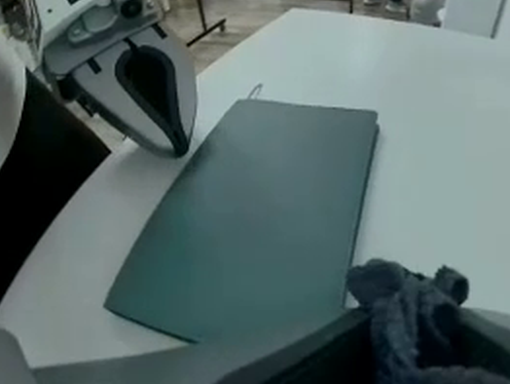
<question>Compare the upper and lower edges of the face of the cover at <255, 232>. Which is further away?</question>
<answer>upper</answer>
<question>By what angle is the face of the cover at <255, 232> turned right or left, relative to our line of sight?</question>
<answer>18 degrees left</answer>
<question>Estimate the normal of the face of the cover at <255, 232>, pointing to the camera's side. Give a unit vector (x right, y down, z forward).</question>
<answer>(-0.25, -0.64, -0.73)</answer>
